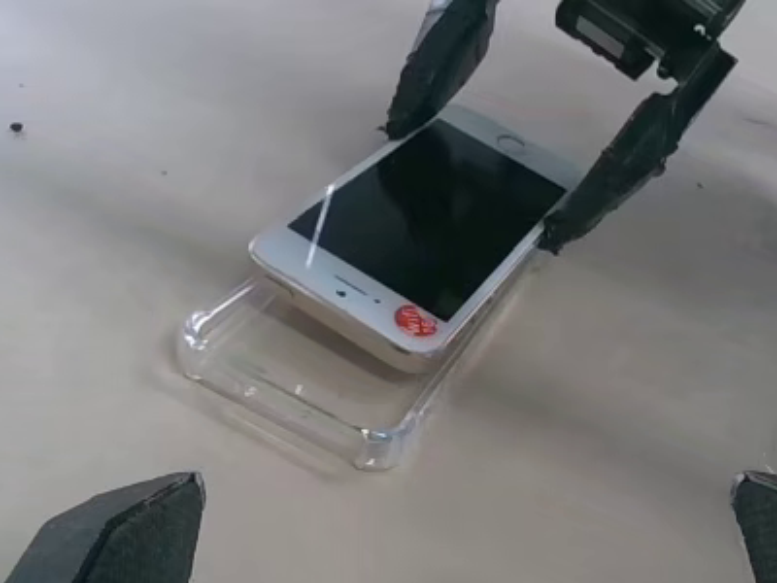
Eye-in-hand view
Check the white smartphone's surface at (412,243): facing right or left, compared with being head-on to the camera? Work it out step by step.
Normal (right, down, forward): (0.20, -0.77, -0.61)
Result: right
